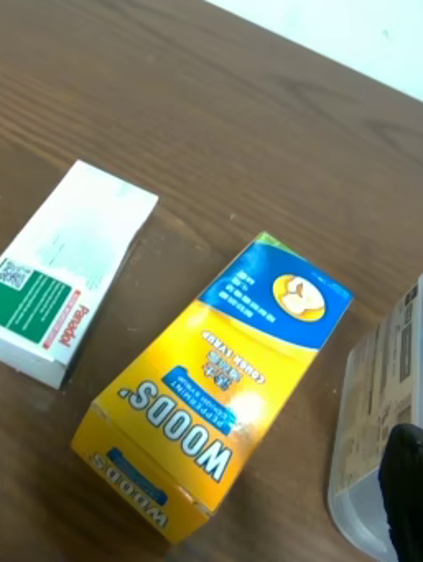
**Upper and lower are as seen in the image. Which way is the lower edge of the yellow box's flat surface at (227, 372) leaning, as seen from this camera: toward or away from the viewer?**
toward

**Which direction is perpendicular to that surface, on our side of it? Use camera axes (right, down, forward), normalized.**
x=0.36, y=-0.60, z=-0.71

